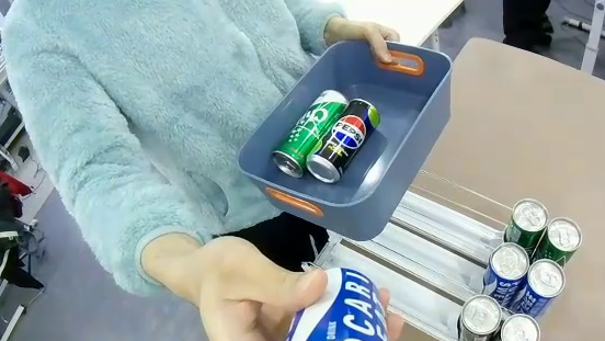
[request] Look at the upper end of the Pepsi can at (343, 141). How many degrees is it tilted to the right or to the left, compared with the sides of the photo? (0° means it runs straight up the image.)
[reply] 38° right.
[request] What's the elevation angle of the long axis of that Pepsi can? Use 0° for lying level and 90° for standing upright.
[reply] 2°.
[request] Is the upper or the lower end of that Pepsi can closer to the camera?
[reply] Lower.
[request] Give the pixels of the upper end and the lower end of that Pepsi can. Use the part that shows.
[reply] (371, 105) and (315, 177)
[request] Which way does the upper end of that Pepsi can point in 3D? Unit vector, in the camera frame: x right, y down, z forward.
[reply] [0.57, -0.75, 0.34]
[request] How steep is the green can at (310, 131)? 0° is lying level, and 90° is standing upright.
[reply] 3°.
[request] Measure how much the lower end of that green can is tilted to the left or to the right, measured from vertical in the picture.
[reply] 37° left.
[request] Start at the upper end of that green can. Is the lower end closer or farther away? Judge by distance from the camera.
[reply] Closer.
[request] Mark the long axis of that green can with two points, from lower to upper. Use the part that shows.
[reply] (281, 170) and (339, 92)
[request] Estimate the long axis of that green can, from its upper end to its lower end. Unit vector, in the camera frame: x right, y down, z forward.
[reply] [-0.54, 0.77, -0.33]
